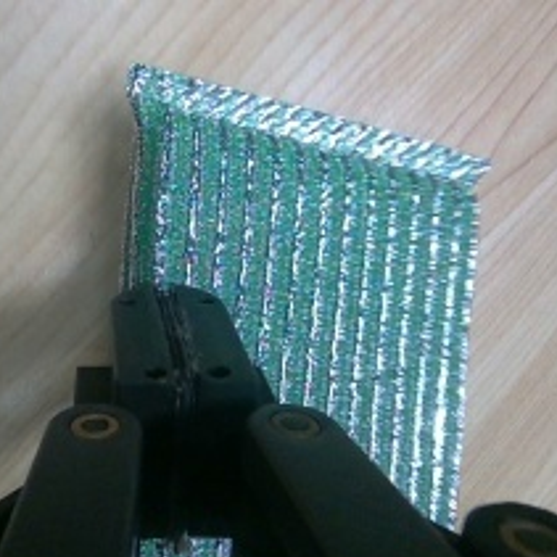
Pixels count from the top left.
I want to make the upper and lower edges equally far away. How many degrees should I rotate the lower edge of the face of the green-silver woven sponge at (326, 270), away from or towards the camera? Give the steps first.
Normal (right, down, forward): (0.43, -0.01, -0.90)
Result: Turn it away from the camera by 1°
